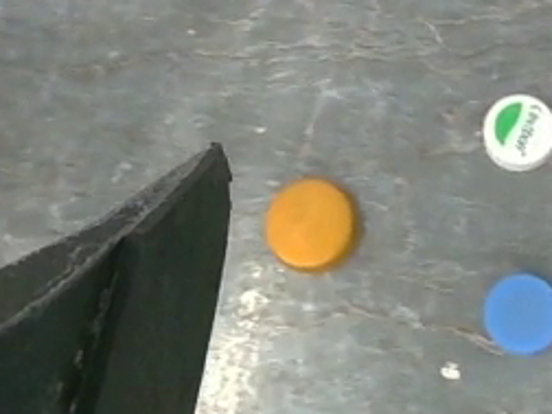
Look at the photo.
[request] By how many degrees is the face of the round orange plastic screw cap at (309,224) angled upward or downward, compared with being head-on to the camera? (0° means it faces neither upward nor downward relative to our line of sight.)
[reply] 11 degrees up.
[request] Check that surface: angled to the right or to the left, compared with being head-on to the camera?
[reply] Left.
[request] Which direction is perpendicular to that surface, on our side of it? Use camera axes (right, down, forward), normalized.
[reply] x=-0.28, y=-0.21, z=-0.94
